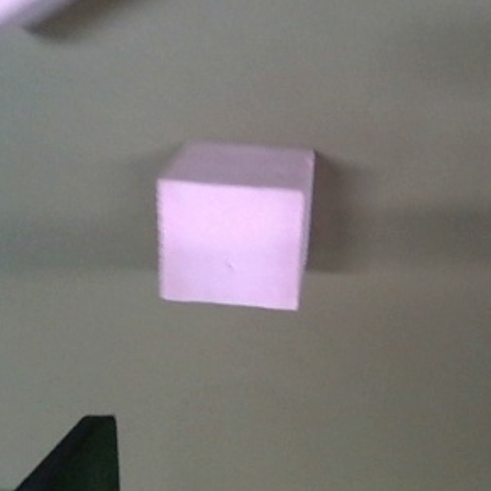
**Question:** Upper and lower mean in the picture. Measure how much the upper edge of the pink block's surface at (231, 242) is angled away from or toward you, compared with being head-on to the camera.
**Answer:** 26° toward me

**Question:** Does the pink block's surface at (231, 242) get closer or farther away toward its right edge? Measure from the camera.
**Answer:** closer

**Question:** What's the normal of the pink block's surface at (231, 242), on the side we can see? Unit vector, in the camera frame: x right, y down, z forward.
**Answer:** (-0.16, 0.43, -0.89)

